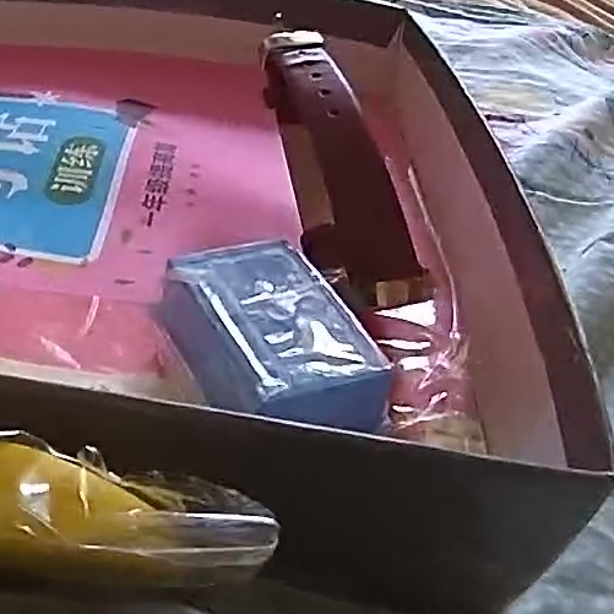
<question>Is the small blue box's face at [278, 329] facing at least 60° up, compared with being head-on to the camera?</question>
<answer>no</answer>
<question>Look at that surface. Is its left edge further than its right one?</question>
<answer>no</answer>
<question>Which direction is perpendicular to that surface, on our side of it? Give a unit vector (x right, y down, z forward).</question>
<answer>[0.20, -0.77, -0.60]</answer>
